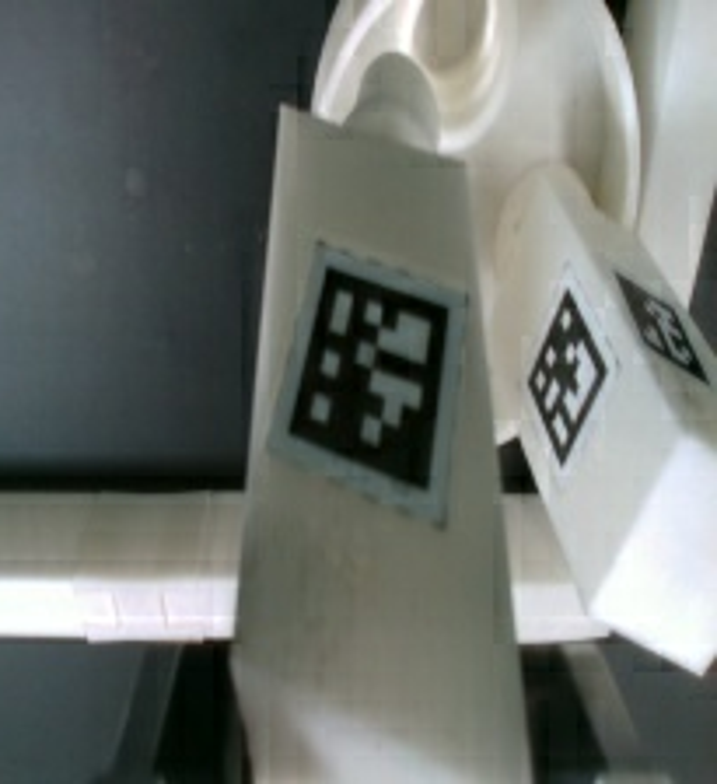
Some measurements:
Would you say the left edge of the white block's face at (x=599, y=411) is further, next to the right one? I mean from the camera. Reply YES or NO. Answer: YES
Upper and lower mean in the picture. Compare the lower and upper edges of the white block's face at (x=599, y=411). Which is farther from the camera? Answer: The upper edge.
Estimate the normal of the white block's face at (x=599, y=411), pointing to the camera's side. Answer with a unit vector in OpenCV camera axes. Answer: x=-0.91, y=-0.15, z=-0.39
